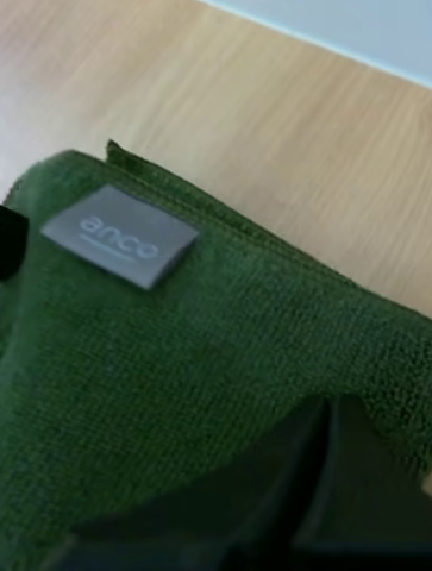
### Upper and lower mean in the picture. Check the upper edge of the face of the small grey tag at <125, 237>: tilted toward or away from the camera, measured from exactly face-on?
Away from the camera

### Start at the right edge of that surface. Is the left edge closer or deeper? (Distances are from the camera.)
Deeper

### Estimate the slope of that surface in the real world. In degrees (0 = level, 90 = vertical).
6°

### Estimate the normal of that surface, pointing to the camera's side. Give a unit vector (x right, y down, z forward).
x=-0.35, y=-0.40, z=-0.85

